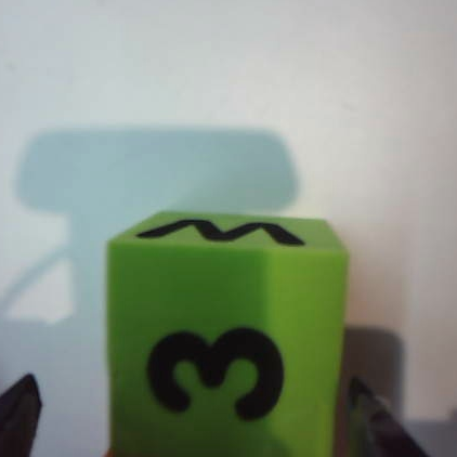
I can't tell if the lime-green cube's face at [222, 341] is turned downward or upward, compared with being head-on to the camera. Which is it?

downward

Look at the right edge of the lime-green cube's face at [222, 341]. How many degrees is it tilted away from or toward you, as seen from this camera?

toward me by 3°

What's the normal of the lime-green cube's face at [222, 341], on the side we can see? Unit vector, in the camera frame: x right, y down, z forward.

x=-0.04, y=0.19, z=-0.98

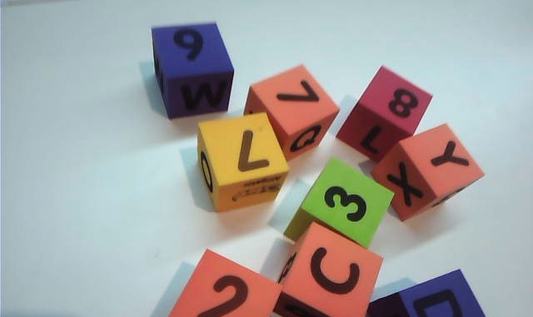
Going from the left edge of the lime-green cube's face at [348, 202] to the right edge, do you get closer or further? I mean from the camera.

further

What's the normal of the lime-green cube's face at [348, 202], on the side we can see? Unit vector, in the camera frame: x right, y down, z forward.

x=0.20, y=-0.51, z=-0.84

